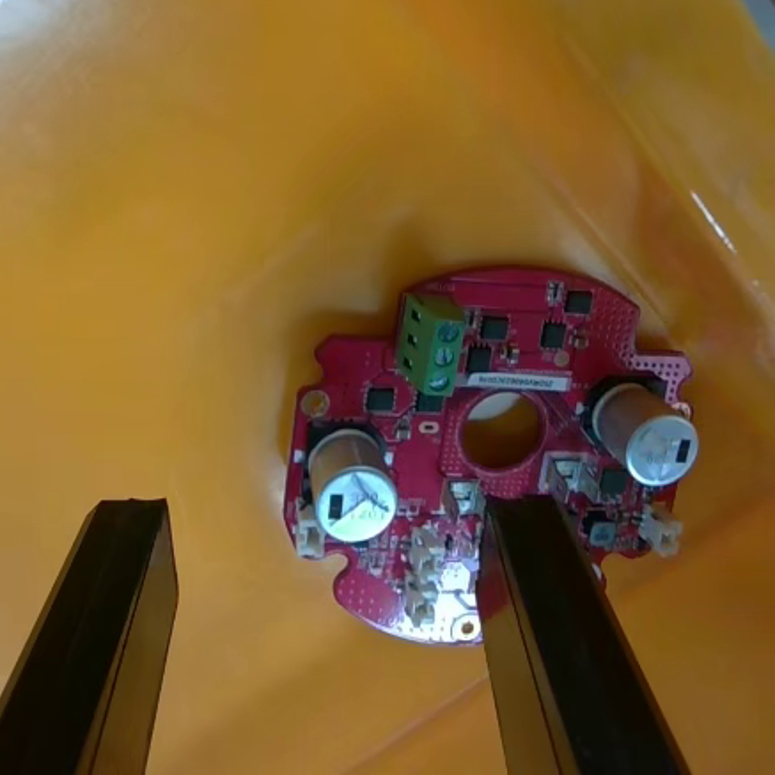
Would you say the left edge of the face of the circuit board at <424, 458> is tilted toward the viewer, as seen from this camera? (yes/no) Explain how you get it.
Normal (right, down, forward): (0.19, 0.44, -0.88)
Result: Yes

